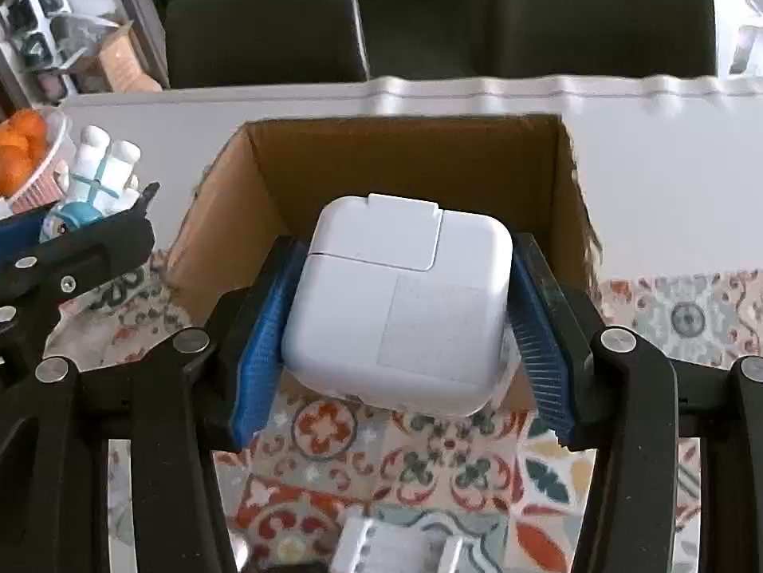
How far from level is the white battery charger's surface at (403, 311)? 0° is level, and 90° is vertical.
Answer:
16 degrees
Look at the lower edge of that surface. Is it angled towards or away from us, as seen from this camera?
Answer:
towards
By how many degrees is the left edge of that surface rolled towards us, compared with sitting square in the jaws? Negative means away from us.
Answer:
-1
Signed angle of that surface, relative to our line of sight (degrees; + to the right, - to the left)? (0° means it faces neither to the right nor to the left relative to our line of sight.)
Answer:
-1
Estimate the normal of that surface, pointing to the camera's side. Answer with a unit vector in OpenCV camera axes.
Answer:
x=-0.06, y=-0.31, z=-0.95
